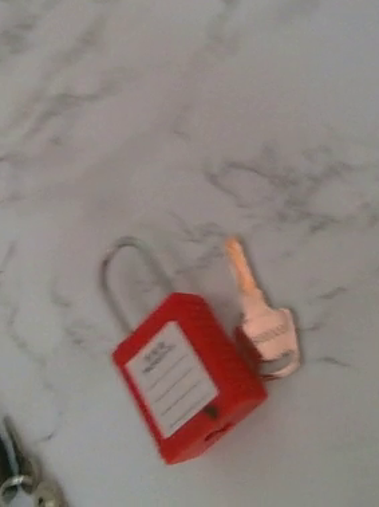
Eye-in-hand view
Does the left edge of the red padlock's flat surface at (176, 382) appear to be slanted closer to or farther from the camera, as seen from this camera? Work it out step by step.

Normal (right, down, forward): (-0.55, -0.12, -0.83)
Result: farther

